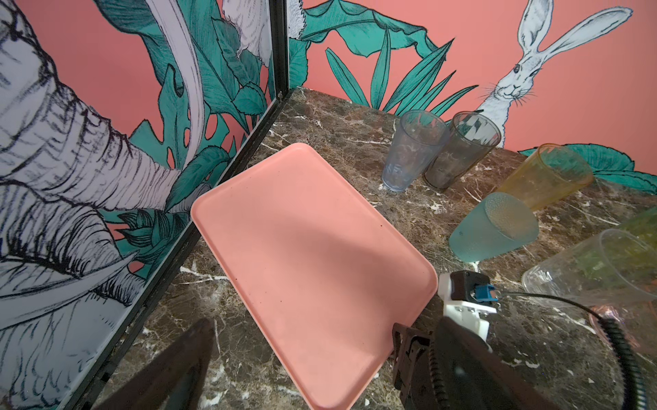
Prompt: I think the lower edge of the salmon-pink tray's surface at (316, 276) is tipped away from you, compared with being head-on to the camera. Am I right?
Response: no

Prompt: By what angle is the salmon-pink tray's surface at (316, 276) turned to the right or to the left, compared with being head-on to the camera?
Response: 5° right

